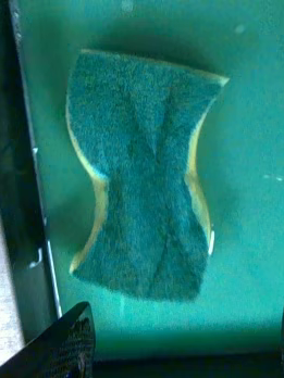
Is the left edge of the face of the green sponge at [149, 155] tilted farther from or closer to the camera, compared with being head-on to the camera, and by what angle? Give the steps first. Normal (right, down, forward): (0.02, 0.22, -0.98)
Result: closer by 2 degrees
